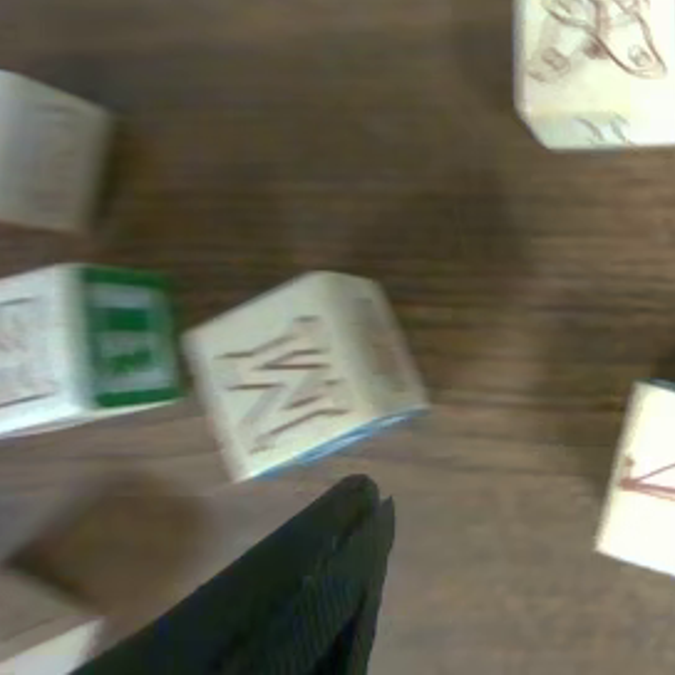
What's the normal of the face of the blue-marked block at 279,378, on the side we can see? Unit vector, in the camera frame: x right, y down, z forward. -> [-0.40, 0.00, -0.92]
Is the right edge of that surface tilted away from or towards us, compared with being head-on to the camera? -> Towards us.
